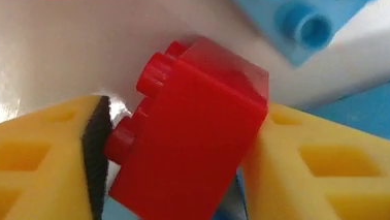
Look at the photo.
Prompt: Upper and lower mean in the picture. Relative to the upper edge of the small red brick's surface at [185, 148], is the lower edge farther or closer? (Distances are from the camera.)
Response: farther

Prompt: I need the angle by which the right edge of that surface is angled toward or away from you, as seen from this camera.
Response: 6° toward me

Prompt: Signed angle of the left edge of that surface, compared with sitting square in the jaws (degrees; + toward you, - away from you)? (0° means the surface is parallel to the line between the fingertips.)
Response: -7

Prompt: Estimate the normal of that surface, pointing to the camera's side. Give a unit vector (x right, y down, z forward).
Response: [-0.07, 0.40, -0.91]

